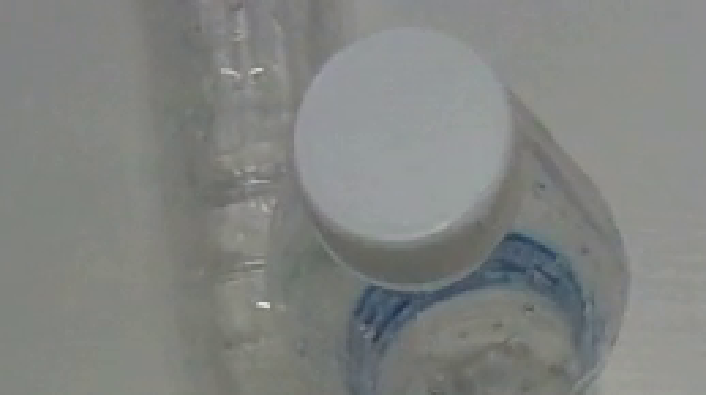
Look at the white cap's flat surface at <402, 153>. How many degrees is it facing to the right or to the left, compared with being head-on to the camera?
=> 6° left
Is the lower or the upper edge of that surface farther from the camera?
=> Upper
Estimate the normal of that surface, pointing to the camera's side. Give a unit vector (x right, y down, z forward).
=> [-0.14, -0.39, -0.91]
